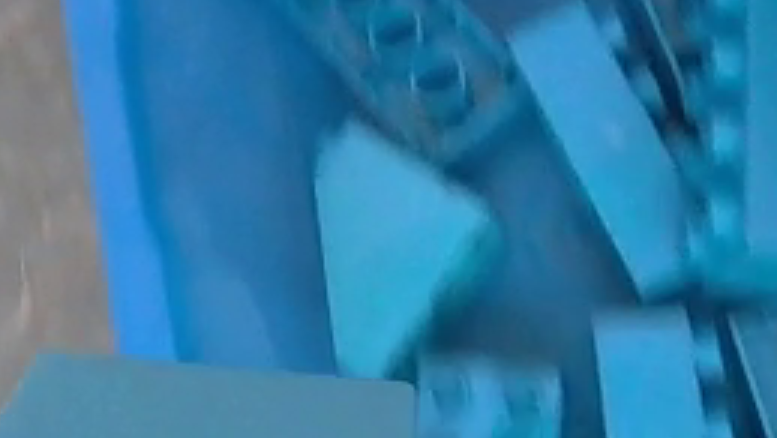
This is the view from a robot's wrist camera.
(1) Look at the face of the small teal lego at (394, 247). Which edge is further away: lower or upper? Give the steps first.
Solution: Normal (right, down, forward): [-0.16, -0.18, -0.97]
Result: Upper
